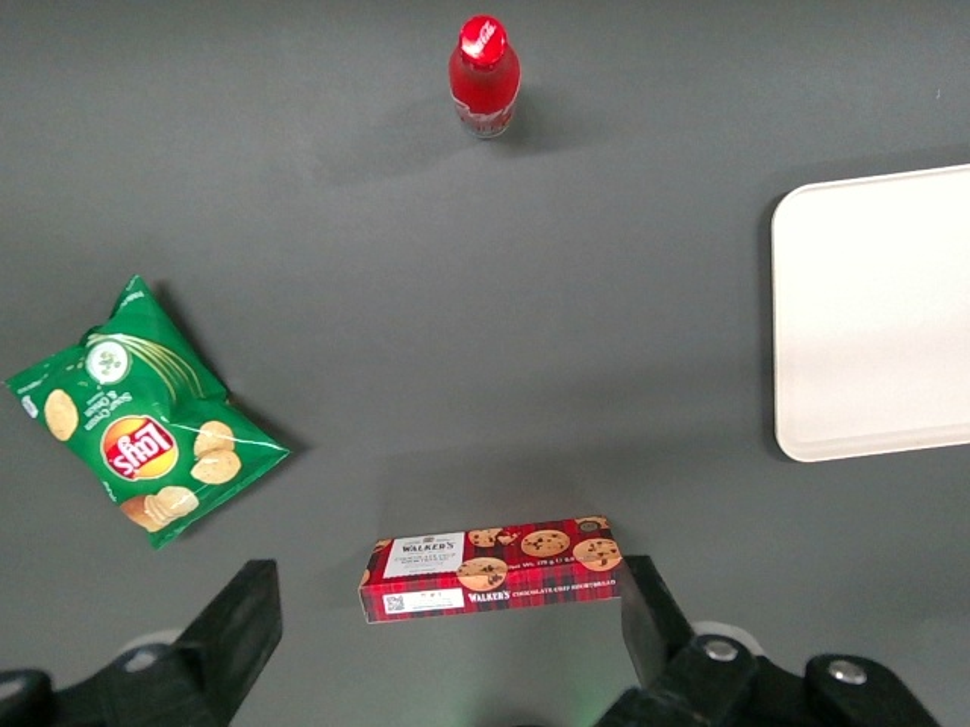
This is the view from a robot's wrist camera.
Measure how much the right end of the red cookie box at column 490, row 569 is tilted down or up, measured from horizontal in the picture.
up by 7 degrees

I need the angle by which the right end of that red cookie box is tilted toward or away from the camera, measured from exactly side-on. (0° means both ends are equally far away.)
toward by 2 degrees

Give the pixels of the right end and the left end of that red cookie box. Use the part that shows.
column 620, row 553 and column 359, row 585

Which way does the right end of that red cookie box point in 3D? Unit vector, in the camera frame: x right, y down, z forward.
(0.99, -0.12, -0.01)

